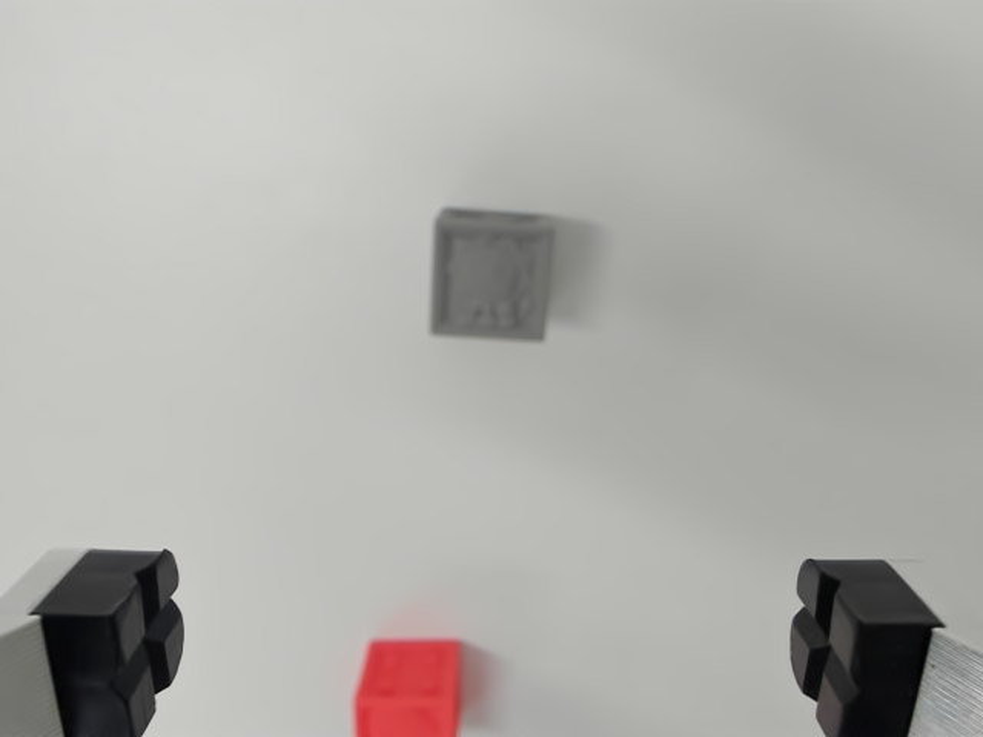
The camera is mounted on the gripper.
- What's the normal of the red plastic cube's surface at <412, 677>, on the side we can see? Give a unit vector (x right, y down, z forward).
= (0.00, -0.96, -0.28)
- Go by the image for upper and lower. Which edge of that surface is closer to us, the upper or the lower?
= the lower edge
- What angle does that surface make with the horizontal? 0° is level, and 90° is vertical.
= 89°
